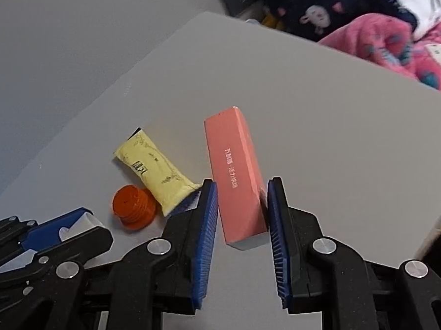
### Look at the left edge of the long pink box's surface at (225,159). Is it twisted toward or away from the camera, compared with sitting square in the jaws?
Away

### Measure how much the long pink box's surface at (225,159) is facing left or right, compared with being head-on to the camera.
24° left

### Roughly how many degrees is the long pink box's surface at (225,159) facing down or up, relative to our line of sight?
28° up

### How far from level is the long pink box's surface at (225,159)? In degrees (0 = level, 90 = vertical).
6°

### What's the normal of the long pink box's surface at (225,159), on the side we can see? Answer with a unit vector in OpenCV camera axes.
[-0.38, -0.43, -0.82]

